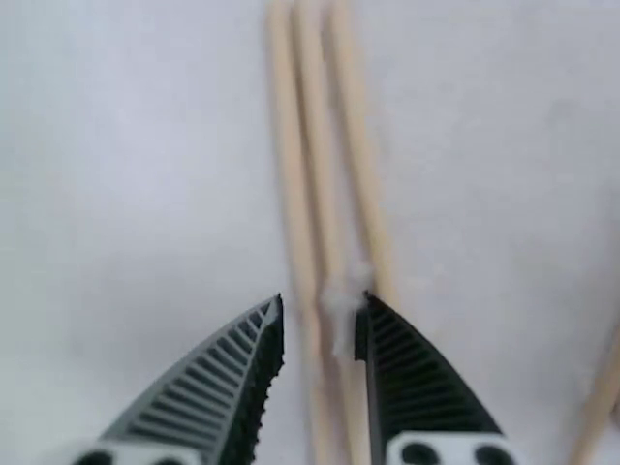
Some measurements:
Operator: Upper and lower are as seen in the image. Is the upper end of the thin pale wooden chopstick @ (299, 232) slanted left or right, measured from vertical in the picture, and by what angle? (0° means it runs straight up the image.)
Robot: Left by 6°.
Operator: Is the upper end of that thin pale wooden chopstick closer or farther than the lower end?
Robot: Closer.
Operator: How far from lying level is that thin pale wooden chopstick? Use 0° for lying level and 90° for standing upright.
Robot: 0°.
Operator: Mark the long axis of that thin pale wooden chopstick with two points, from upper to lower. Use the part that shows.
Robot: (274, 0) and (324, 464)
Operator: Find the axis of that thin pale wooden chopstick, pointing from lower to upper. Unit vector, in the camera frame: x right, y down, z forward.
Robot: (-0.10, -0.95, -0.28)
